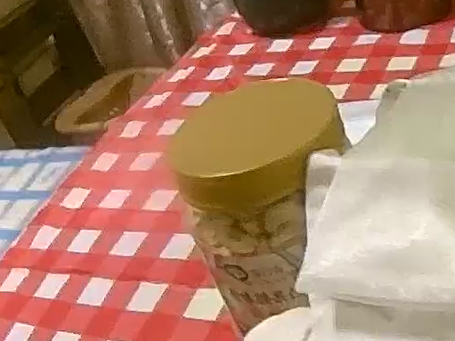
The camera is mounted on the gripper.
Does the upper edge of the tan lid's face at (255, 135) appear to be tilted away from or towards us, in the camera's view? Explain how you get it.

Normal (right, down, forward): x=-0.33, y=-0.79, z=-0.51
Result: Away.

